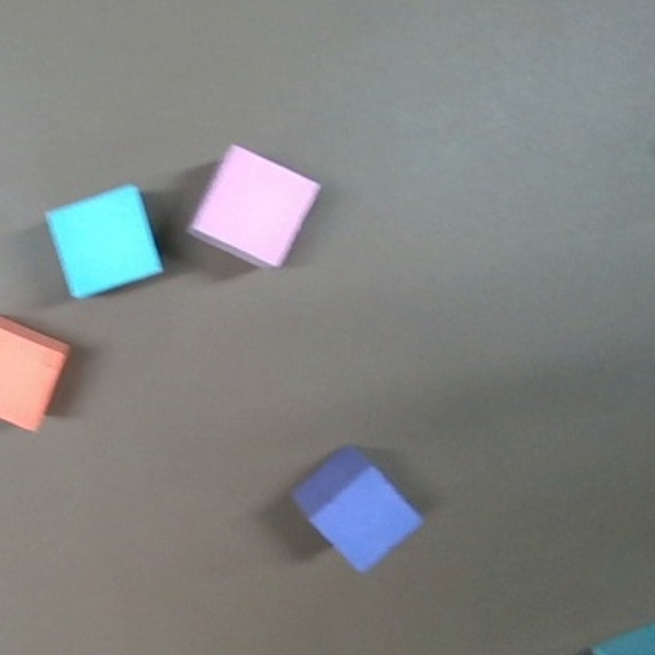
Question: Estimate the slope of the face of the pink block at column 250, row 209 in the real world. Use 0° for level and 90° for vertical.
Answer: 0°

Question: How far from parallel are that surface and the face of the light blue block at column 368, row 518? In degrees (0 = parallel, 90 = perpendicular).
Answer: 1°

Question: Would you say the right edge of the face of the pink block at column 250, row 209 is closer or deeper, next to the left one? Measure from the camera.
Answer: deeper

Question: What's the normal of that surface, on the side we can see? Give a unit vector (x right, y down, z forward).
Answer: x=0.26, y=0.09, z=-0.96

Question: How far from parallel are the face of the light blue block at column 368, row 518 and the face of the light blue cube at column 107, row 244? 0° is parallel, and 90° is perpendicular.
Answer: 2°

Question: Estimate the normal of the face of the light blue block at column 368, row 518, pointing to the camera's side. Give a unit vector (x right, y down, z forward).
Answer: x=0.25, y=0.07, z=-0.97

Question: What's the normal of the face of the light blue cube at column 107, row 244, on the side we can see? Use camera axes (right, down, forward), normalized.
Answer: x=0.27, y=0.09, z=-0.96

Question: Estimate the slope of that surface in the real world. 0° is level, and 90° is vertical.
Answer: 0°

